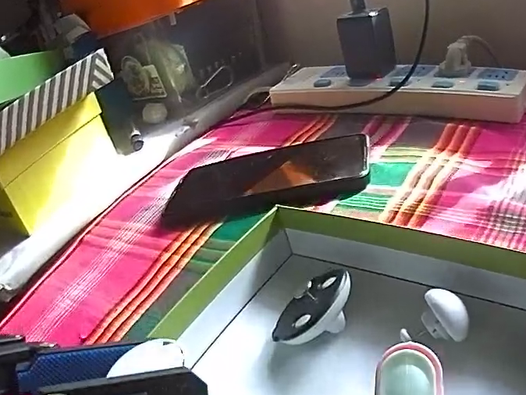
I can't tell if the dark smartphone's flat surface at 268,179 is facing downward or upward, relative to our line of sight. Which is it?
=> Upward.
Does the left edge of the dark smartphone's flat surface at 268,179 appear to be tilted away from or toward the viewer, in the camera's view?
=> Away from the viewer.
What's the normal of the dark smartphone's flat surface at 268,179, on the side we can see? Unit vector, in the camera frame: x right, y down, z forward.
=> (-0.30, -0.83, -0.47)
